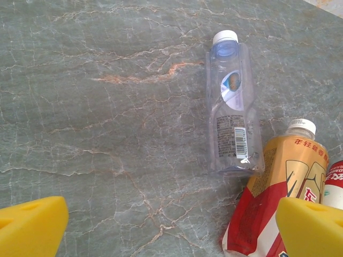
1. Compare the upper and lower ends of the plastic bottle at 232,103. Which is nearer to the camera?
the lower end
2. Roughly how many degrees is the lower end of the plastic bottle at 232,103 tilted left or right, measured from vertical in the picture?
5° right
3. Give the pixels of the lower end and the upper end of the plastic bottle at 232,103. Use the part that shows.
238,173 and 225,30
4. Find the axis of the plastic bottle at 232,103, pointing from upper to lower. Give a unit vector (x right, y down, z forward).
x=-0.05, y=0.90, z=-0.43
